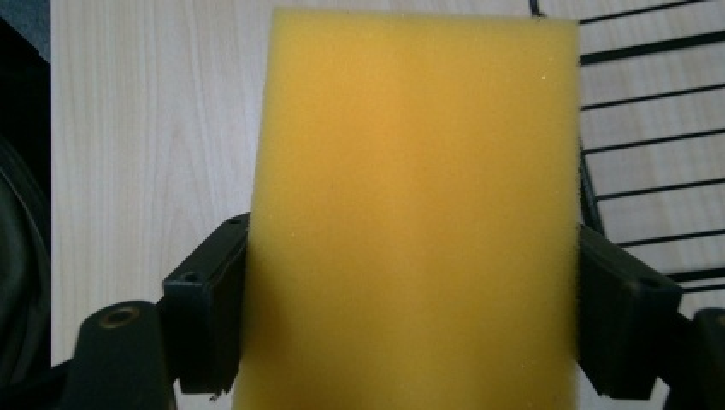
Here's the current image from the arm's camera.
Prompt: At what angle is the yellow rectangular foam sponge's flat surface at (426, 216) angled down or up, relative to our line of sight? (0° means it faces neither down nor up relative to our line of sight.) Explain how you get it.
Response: Normal (right, down, forward): [-0.03, -0.08, -1.00]
Result: 3° up

